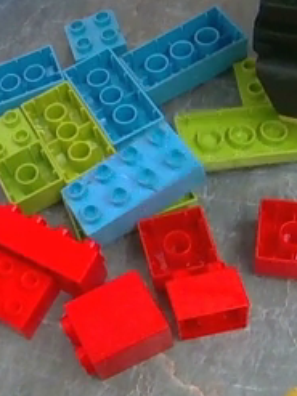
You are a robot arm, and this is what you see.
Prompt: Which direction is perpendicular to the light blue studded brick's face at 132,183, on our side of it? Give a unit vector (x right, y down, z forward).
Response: [-0.12, -0.48, -0.87]

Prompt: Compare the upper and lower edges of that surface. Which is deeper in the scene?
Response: Upper

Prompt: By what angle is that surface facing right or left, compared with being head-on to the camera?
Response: 9° left

